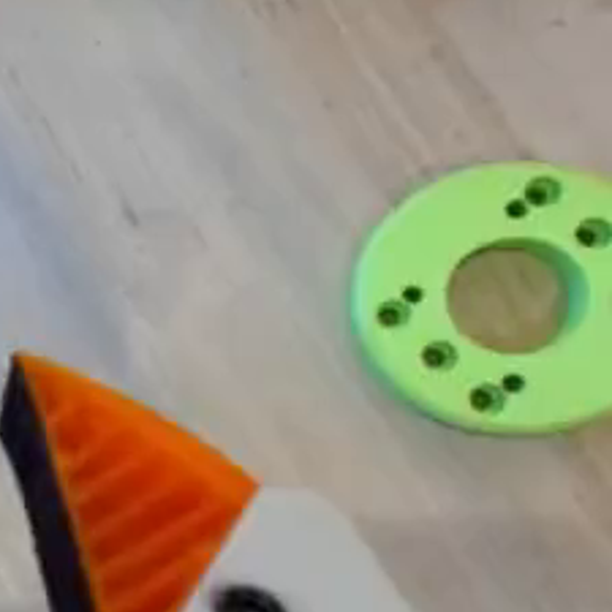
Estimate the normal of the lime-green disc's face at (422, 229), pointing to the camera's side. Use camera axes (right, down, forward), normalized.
x=0.09, y=-0.11, z=-0.99

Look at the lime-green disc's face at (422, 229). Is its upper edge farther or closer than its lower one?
farther

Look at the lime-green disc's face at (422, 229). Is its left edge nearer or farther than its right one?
nearer

